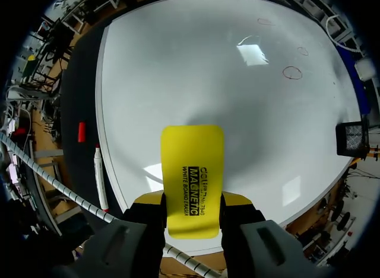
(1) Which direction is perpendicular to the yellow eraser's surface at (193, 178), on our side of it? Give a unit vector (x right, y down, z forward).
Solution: (0.02, -0.05, -1.00)
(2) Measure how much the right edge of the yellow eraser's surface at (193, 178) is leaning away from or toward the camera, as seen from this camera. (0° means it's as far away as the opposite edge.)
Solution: 3 deg away
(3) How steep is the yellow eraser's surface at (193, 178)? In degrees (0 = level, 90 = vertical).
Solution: 6 deg
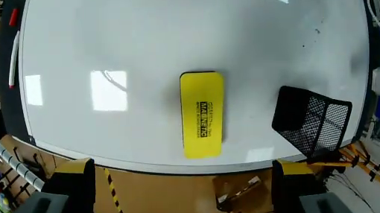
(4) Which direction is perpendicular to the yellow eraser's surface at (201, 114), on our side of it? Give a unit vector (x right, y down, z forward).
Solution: (0.04, 0.28, -0.96)
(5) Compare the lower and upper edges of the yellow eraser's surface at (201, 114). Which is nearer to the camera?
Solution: upper
